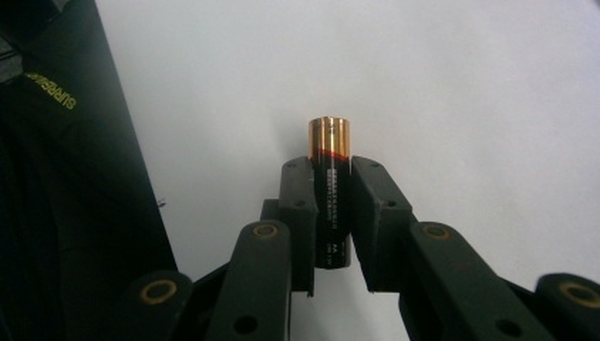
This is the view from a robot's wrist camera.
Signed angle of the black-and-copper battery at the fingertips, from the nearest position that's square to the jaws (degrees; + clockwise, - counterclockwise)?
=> -2
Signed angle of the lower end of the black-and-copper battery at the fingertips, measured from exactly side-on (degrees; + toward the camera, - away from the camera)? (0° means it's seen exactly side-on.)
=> 1
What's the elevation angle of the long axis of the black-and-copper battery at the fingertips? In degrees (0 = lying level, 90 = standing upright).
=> 6°
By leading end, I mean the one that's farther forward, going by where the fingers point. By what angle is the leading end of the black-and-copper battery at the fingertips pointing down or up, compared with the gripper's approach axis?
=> 67° up
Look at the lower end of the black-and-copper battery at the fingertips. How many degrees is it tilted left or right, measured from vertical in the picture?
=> 2° right
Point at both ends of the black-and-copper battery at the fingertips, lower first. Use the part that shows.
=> (333, 267) and (328, 116)
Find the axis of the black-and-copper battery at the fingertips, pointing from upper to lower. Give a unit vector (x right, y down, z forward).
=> x=0.02, y=1.00, z=-0.08
